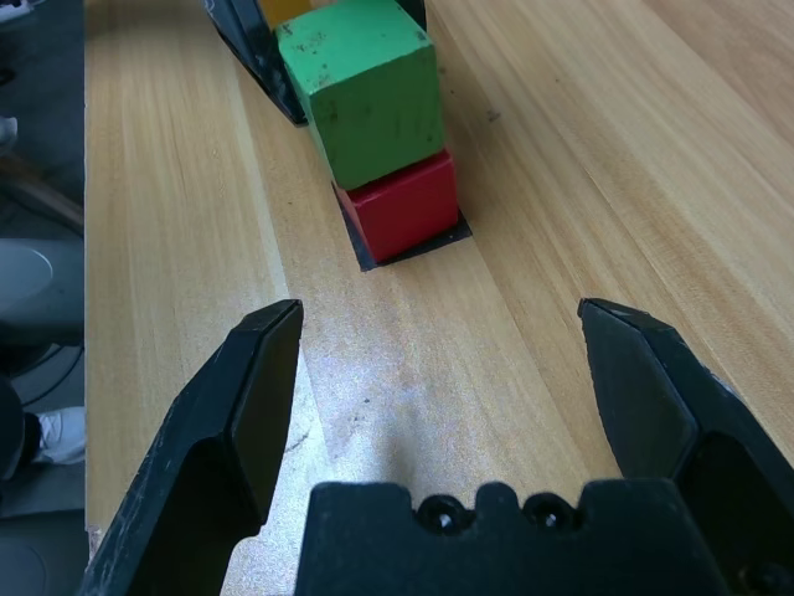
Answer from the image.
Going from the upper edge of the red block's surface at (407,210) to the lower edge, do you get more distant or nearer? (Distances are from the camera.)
more distant
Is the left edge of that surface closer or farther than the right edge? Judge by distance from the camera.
closer
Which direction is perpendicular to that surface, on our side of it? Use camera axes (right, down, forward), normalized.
x=0.42, y=0.75, z=-0.50
